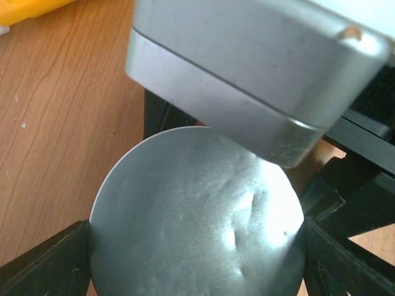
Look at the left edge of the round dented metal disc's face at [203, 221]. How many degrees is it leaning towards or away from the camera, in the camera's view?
0 deg
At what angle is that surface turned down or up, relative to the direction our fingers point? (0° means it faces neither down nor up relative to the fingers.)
40 deg up
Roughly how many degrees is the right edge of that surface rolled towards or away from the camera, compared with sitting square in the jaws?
1 deg towards
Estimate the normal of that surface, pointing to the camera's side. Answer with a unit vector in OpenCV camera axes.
x=-0.02, y=-0.26, z=-0.96
